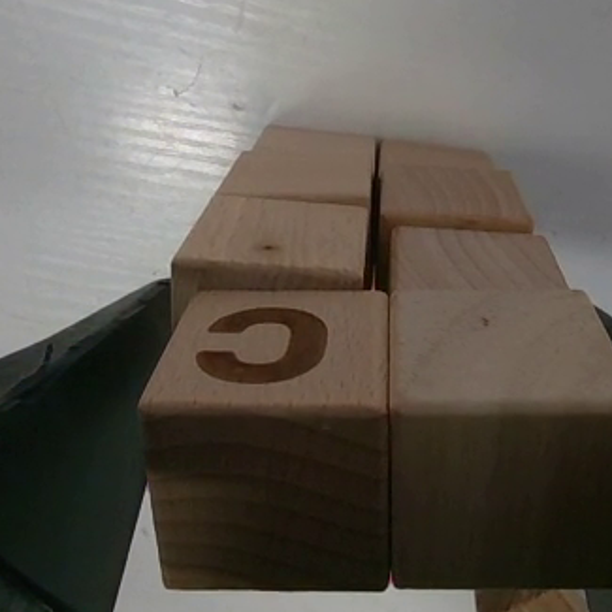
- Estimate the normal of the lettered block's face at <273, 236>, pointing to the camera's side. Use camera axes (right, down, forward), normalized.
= [0.01, -0.87, -0.50]
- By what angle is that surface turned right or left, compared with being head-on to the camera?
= 0 degrees
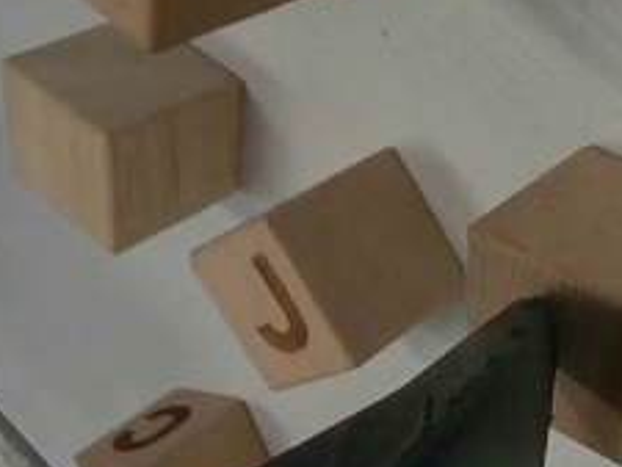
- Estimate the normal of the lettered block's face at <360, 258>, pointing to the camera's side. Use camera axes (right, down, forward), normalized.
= [0.46, -0.22, -0.86]
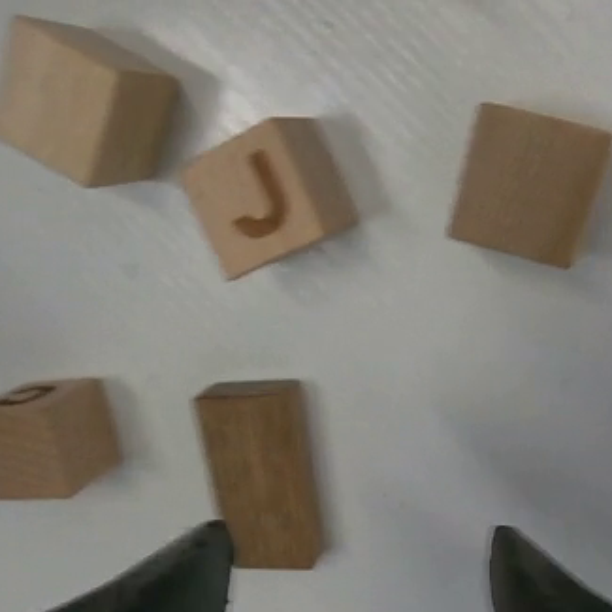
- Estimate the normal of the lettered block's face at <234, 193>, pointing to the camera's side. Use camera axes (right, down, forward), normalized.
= [-0.32, 0.21, -0.92]
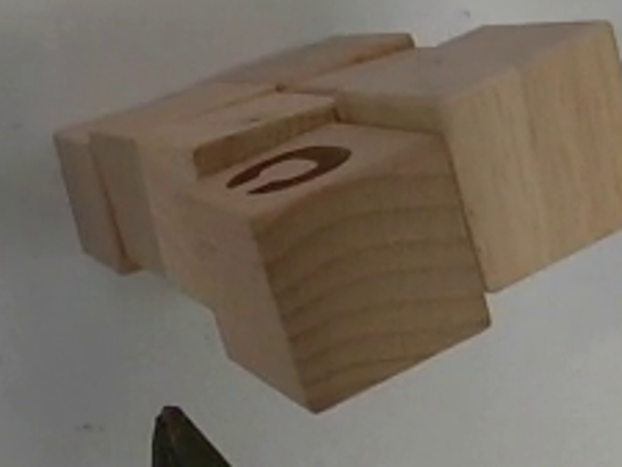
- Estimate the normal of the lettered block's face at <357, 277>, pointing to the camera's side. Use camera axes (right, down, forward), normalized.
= [0.43, 0.15, -0.89]
